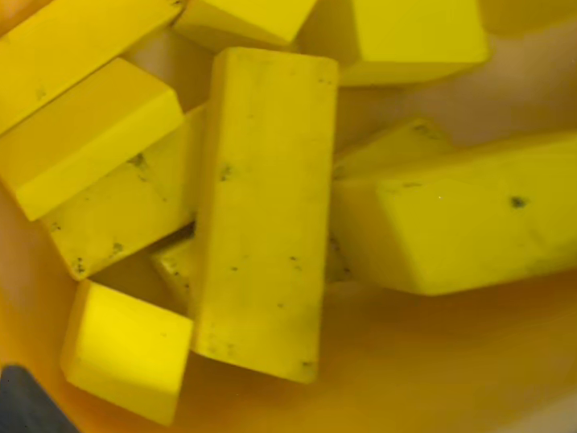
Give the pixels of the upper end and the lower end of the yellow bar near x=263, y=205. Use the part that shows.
x=274, y=47 and x=252, y=370
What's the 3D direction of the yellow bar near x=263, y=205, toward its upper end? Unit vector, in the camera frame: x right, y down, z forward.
x=0.11, y=-0.99, z=0.09
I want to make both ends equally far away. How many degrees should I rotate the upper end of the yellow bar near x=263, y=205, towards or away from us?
Turn it 6 deg towards us
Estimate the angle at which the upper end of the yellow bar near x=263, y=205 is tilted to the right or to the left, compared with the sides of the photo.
4 deg right
